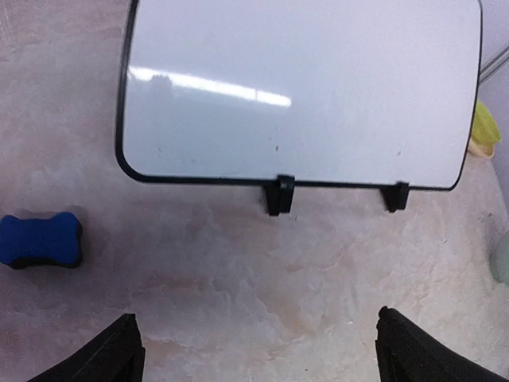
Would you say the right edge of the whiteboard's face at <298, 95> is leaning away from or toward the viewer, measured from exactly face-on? away
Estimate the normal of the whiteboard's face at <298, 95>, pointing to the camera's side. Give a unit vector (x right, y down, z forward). x=0.32, y=0.33, z=-0.89
